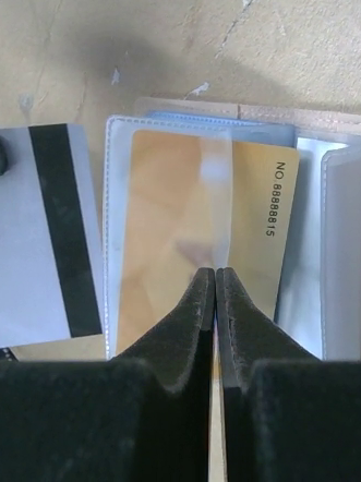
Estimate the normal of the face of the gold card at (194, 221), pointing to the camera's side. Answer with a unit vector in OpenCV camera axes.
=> [-0.20, 0.27, -0.94]
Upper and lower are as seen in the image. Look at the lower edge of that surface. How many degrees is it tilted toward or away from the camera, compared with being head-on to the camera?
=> away from the camera by 14°
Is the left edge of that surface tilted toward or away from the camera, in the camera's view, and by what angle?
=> away from the camera by 10°
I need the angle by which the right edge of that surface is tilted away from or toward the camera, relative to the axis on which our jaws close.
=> toward the camera by 7°
